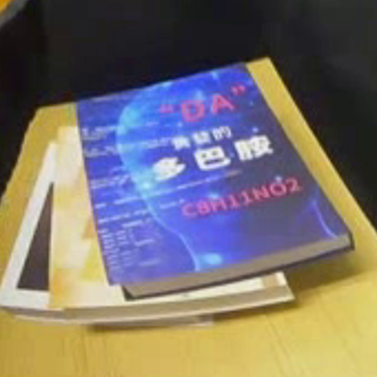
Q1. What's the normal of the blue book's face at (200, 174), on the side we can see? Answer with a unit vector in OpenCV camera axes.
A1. x=-0.28, y=-0.60, z=-0.75

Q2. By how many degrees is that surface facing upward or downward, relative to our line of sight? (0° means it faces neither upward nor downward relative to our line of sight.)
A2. 39 deg up.

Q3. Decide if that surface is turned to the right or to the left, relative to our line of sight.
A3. Left.

